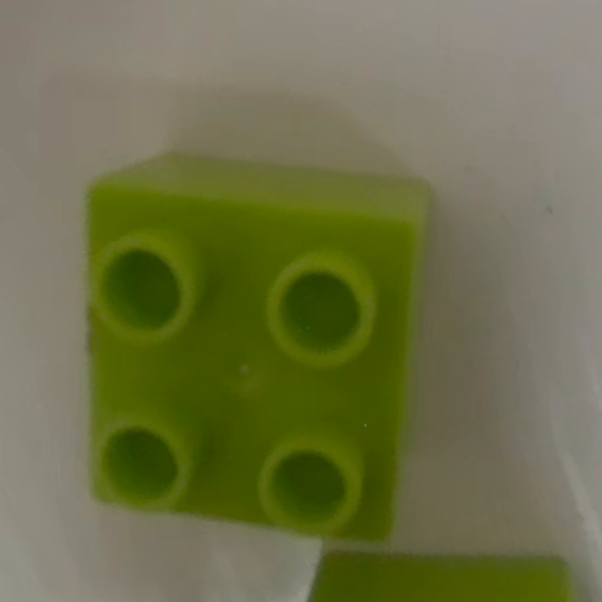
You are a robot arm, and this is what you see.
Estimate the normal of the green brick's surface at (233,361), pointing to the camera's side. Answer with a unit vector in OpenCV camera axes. x=-0.18, y=0.26, z=-0.95
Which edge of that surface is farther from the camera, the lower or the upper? the lower edge
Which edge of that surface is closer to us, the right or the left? the right edge
